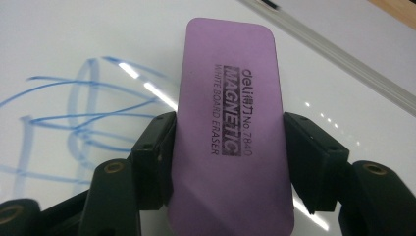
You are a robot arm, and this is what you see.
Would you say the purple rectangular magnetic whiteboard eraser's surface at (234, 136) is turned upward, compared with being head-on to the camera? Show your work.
Normal (right, down, forward): (0.07, -0.28, -0.96)
Result: Yes
